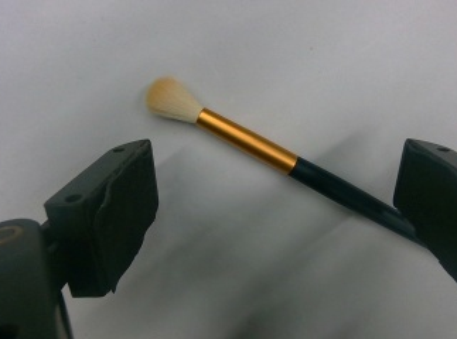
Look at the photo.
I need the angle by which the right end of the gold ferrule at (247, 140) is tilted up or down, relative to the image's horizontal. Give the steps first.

Ends: right (294, 166); left (199, 115)
Result: 28° down

